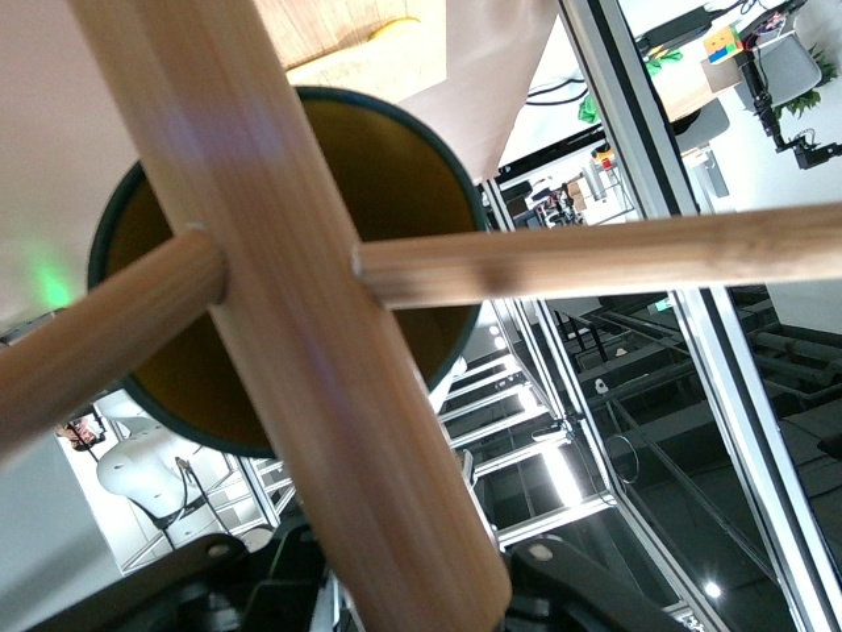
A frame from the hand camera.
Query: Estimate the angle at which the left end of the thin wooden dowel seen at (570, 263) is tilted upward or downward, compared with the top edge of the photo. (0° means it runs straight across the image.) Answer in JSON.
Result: {"direction": "down", "degrees": 5}
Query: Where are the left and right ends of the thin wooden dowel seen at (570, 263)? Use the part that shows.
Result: (357, 280) and (841, 241)
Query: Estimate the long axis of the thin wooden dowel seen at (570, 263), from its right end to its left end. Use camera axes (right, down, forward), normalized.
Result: (-0.99, 0.07, 0.13)
